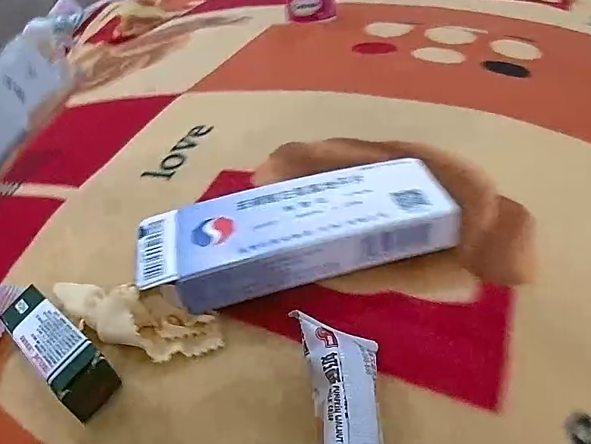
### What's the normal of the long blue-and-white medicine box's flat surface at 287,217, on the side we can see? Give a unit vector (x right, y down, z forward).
(-0.15, -0.76, -0.63)

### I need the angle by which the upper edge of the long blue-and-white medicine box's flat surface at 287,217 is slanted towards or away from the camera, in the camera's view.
51 degrees away from the camera

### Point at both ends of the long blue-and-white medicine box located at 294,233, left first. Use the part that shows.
134,282 and 457,195

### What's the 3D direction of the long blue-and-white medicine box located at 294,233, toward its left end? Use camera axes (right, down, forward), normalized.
(-0.96, 0.26, -0.07)

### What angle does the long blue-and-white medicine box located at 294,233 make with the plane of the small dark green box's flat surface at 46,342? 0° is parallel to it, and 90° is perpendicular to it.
2 degrees

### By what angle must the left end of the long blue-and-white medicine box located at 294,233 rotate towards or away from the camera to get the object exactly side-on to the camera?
turn it 4 degrees away from the camera

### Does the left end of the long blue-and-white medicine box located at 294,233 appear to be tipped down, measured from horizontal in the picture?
yes

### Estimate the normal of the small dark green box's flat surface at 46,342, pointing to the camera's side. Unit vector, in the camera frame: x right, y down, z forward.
(-0.20, -0.76, -0.62)

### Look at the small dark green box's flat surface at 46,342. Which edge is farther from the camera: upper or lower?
the upper edge

